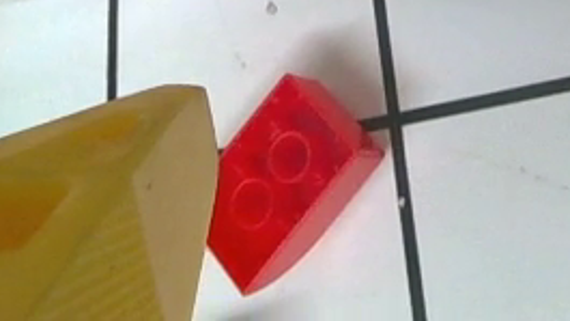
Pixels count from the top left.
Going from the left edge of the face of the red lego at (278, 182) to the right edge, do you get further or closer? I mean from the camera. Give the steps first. Normal (right, down, forward): (-0.48, -0.04, -0.88)
Result: Closer.
